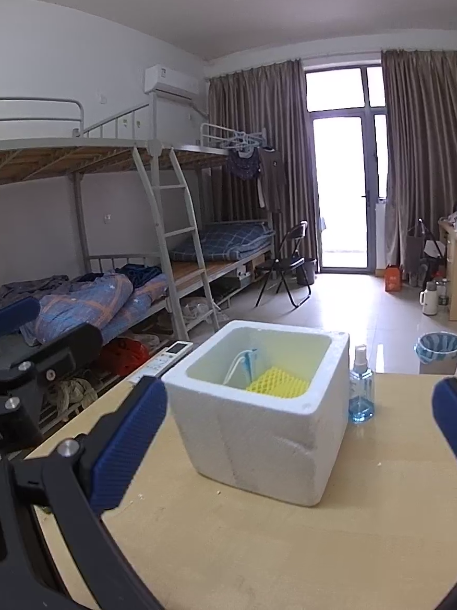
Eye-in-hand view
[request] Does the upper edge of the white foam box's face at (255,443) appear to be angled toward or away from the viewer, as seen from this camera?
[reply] toward
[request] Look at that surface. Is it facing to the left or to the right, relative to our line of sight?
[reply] left
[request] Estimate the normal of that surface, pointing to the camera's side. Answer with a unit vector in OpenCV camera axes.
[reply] (-0.49, 0.35, -0.79)
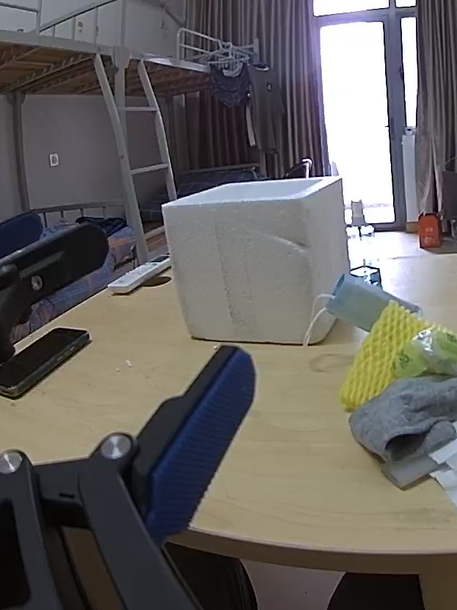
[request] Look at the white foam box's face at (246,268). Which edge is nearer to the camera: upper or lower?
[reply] upper
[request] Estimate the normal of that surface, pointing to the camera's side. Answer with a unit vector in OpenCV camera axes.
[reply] (-0.44, 0.39, -0.81)
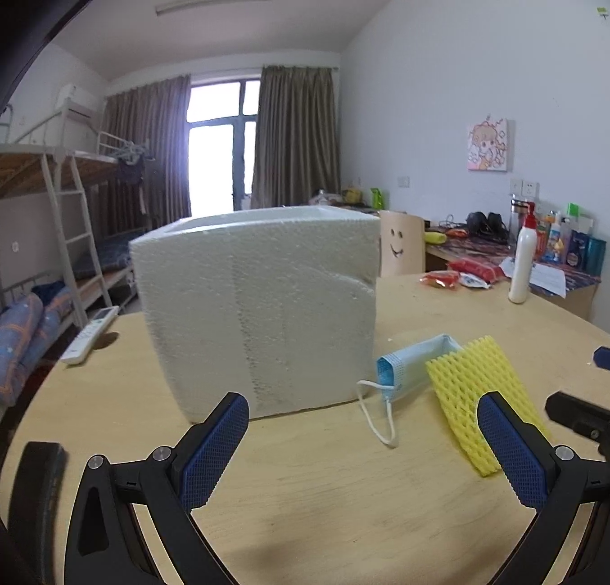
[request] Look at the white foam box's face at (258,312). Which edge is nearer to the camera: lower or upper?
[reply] upper
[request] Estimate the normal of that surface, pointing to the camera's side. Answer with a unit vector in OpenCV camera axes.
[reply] (0.18, 0.35, -0.92)
